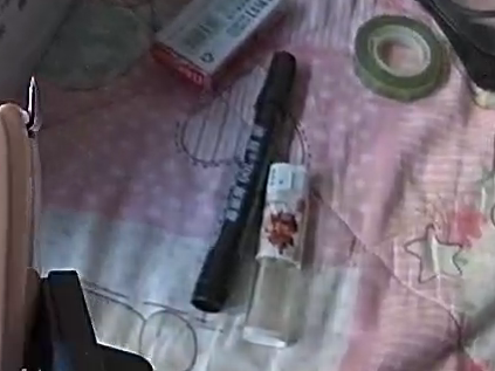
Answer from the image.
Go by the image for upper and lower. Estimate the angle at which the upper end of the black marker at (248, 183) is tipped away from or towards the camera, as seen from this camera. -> 32° away from the camera
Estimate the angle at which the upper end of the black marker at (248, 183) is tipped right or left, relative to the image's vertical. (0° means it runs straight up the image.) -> 18° right
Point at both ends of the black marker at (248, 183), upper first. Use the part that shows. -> (288, 53) and (202, 311)
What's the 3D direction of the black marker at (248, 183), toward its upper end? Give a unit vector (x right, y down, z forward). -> (0.27, -0.82, 0.51)
